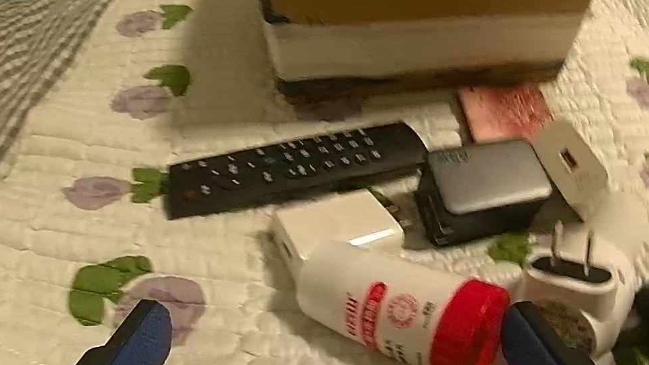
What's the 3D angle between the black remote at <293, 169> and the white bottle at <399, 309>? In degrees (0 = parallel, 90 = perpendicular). 60 degrees
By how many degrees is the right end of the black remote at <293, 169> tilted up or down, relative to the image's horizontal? Up by 12 degrees
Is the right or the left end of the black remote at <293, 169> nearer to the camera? The left end
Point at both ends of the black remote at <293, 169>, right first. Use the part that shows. <424, 142> and <163, 198>
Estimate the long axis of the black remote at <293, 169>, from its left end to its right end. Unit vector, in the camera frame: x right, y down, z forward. x=0.95, y=-0.21, z=0.23
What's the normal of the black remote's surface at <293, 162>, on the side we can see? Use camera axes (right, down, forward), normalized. x=0.01, y=-0.68, z=-0.73
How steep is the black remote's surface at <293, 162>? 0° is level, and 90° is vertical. 8 degrees
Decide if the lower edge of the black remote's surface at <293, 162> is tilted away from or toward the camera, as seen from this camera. Toward the camera
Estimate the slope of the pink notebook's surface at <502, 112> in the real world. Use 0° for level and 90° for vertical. 18 degrees
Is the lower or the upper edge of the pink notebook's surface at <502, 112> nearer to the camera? The lower edge
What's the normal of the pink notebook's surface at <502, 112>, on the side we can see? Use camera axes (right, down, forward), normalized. x=-0.01, y=-0.51, z=-0.86
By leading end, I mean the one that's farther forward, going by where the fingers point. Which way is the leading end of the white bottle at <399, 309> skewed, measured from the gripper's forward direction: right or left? Left
